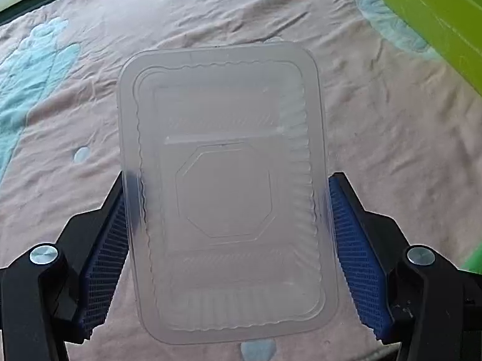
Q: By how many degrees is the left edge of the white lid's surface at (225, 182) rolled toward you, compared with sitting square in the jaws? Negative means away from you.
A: 3
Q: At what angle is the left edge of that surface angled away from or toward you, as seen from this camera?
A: 3 degrees toward.
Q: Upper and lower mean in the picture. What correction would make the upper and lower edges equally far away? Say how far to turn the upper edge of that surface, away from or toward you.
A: Turn it 6 degrees away from me.
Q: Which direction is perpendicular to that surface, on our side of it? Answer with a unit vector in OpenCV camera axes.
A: [0.09, 0.09, -0.99]
